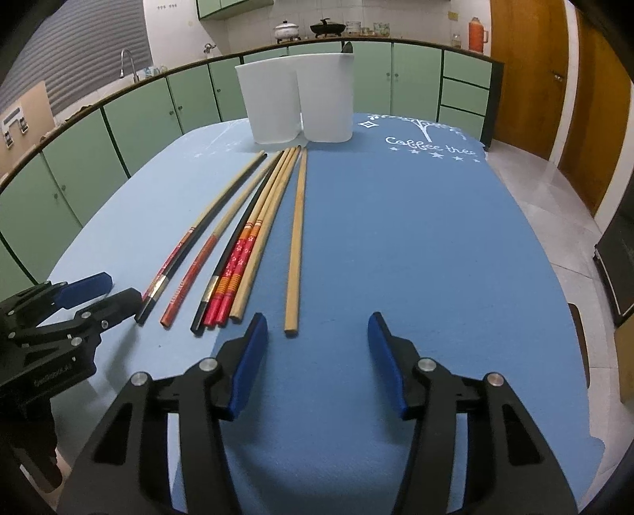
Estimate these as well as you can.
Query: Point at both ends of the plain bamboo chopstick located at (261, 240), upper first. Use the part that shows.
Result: (294, 161) and (234, 321)
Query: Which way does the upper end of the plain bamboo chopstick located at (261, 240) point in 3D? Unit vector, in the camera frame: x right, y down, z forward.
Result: [0.11, -0.74, 0.67]
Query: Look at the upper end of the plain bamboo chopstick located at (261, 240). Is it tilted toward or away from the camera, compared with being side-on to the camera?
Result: Away.
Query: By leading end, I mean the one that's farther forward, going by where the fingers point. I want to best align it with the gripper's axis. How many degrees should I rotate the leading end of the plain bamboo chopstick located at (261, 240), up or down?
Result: Turn it 33 deg down.
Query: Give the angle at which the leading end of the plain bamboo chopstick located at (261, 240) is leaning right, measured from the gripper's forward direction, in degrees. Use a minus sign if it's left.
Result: 7
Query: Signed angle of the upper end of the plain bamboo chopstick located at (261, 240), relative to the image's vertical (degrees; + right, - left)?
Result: 20
